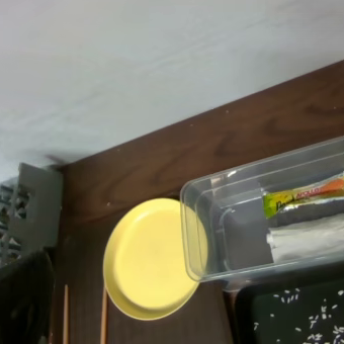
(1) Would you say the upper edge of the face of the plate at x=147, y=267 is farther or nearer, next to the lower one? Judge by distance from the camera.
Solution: Farther.
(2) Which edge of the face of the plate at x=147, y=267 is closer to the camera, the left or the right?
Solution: Right.
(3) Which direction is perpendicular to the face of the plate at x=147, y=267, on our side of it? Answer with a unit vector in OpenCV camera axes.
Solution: (-0.47, -0.39, -0.79)
